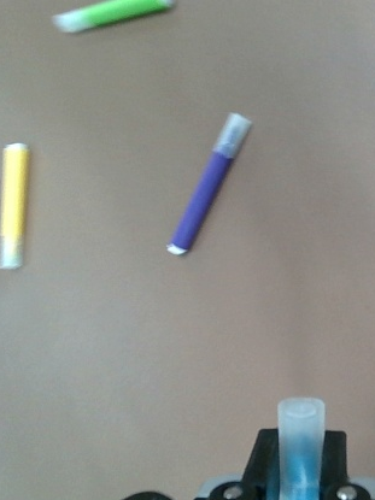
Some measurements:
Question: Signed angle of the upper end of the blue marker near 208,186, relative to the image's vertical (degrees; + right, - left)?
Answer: 25

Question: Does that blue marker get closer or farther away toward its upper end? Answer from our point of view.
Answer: closer

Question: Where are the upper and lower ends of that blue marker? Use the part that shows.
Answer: 241,115 and 176,254

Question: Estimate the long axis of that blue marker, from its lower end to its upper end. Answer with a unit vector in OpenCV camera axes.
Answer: x=0.41, y=-0.87, z=-0.27

